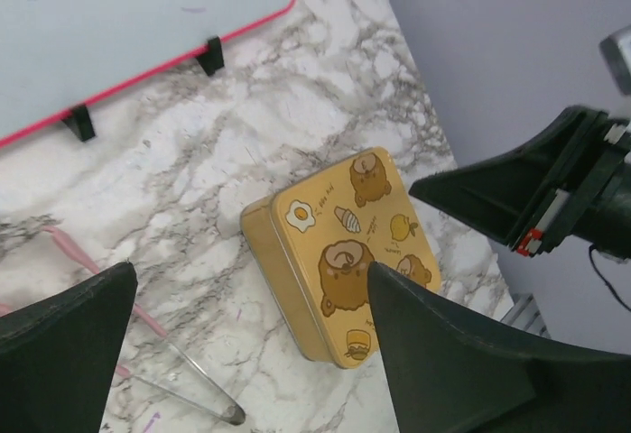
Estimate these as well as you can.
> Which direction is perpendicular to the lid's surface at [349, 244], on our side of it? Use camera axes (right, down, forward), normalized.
[0.63, -0.15, -0.77]
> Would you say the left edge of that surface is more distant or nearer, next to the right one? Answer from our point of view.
Nearer.
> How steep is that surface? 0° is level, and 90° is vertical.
2 deg.
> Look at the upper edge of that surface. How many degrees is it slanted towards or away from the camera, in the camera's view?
7 deg away.
